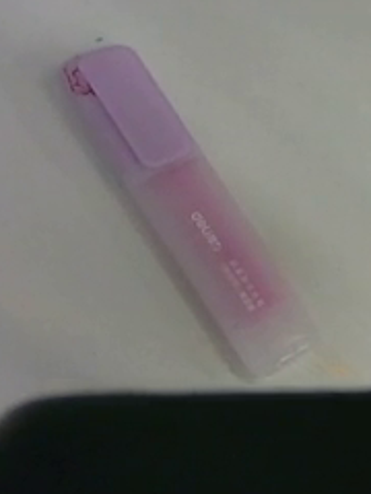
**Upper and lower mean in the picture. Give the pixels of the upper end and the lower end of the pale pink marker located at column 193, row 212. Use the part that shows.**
column 90, row 51 and column 290, row 361

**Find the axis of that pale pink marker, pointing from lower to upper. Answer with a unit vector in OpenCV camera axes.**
[-0.50, -0.85, 0.12]

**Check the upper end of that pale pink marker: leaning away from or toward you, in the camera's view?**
Away

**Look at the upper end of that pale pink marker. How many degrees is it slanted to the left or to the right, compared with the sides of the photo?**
Left by 33°

